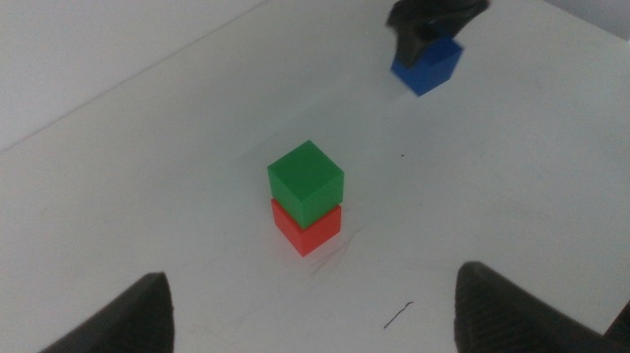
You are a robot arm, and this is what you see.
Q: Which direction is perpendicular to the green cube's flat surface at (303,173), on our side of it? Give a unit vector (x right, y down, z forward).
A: x=0.01, y=-0.50, z=-0.87
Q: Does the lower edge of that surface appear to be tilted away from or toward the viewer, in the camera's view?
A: toward
